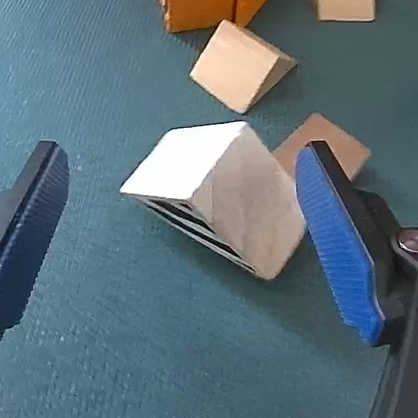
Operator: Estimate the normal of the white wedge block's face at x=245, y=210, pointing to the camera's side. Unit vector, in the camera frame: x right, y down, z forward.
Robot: [0.61, 0.28, -0.74]
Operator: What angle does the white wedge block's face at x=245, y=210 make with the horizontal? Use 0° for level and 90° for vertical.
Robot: 53 deg
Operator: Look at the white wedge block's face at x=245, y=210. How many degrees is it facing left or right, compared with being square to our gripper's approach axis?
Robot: right by 35 deg
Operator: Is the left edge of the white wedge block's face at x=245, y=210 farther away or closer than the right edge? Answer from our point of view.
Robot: closer
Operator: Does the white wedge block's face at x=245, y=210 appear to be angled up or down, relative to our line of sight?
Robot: down
